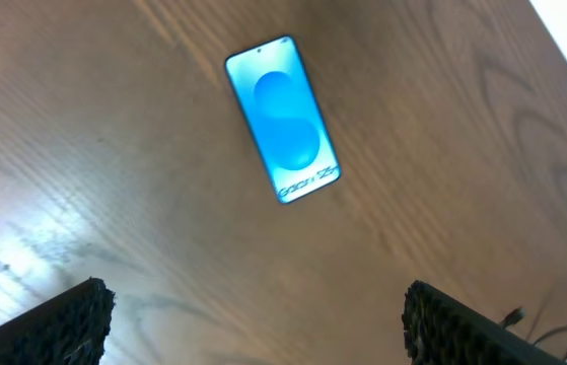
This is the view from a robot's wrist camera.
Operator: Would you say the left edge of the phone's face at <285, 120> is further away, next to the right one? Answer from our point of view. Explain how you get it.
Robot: Normal (right, down, forward): (0.32, 0.13, -0.94)
Result: nope
